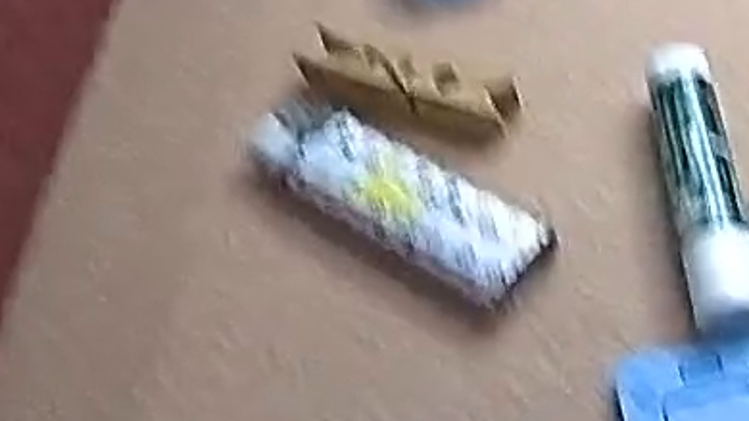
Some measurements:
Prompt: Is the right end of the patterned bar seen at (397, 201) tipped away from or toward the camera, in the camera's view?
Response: toward

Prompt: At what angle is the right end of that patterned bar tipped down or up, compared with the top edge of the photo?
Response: 32° down

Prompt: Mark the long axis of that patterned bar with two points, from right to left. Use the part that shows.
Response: (531, 285) and (262, 118)

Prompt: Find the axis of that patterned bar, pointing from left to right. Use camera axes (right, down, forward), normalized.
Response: [0.71, 0.45, -0.55]

